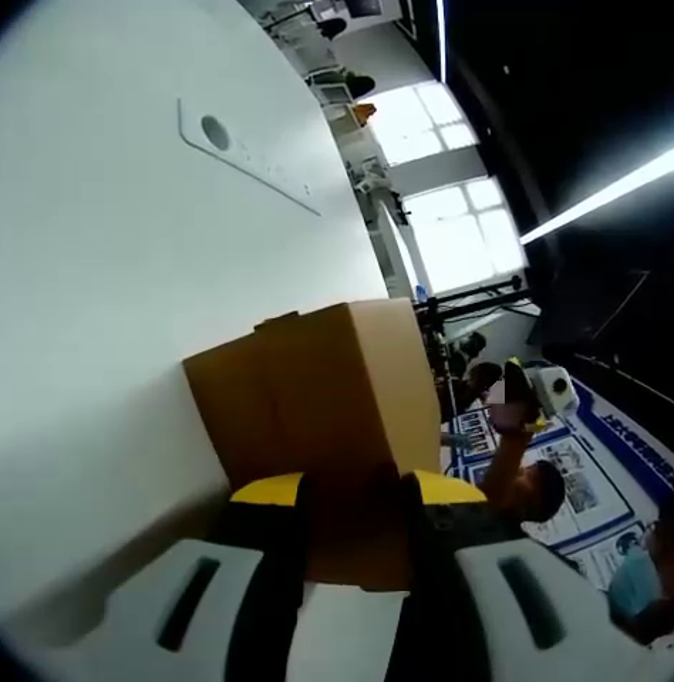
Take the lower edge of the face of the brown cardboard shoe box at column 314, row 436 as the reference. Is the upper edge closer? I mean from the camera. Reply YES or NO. YES
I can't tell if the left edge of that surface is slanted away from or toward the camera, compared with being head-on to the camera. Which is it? away
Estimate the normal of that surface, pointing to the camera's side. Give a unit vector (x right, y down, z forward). (-0.25, 0.09, -0.96)
